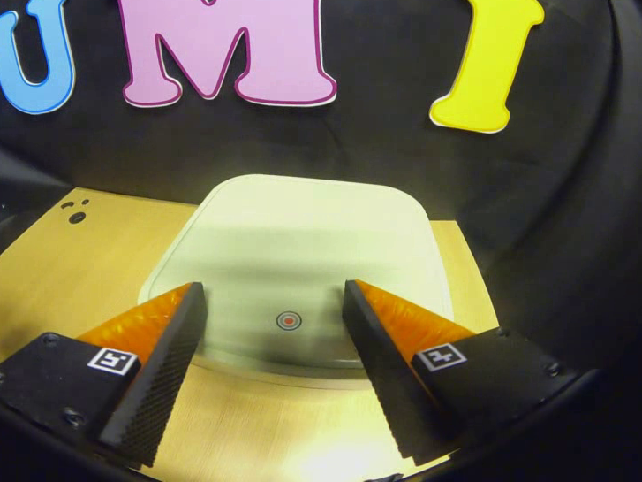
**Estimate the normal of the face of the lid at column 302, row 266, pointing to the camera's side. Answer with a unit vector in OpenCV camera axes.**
[0.07, -0.68, -0.73]

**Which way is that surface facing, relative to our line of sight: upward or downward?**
upward

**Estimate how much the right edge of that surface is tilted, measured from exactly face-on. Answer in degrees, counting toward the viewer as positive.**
-2

